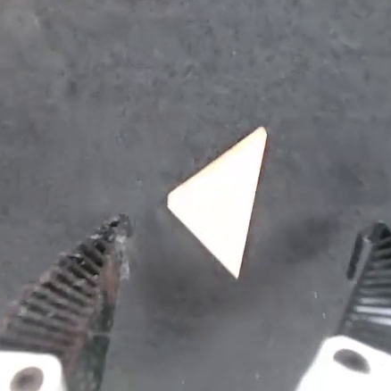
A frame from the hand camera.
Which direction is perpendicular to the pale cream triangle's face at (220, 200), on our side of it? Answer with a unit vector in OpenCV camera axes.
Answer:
x=0.05, y=0.54, z=-0.84
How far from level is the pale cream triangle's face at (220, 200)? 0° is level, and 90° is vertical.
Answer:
0°
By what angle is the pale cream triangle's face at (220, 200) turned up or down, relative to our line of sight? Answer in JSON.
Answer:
{"direction": "down", "degrees": 34}
